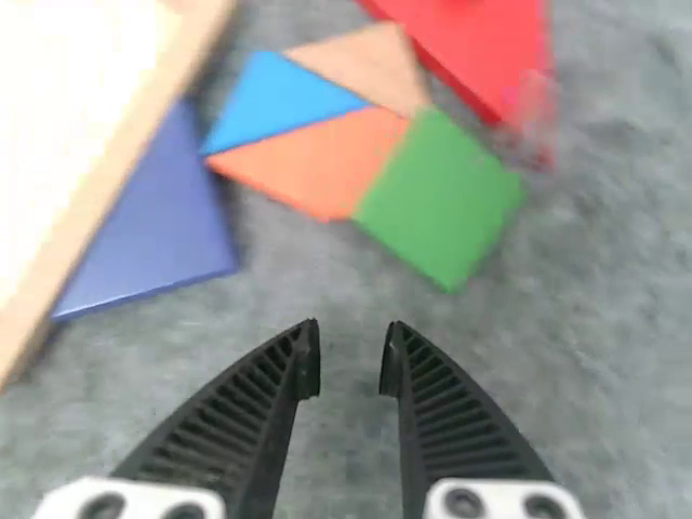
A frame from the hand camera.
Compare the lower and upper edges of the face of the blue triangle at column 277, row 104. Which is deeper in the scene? upper
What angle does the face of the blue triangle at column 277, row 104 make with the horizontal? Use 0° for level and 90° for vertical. 4 deg
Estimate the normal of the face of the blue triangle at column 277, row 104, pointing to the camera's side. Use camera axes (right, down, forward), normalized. [0.12, -0.13, -0.98]
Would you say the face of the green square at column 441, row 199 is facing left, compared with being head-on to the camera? no
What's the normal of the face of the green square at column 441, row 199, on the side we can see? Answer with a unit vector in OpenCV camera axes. [0.17, 0.00, -0.99]
